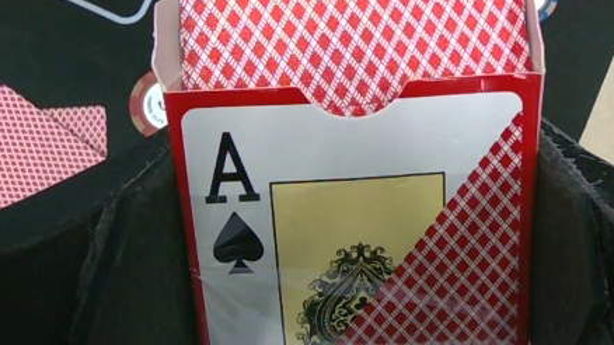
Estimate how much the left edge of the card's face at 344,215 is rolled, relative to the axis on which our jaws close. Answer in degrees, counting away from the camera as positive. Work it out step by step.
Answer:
Normal (right, down, forward): x=-0.05, y=0.47, z=-0.88
Line between the fingertips: x=0.99, y=0.02, z=-0.13
Result: -4
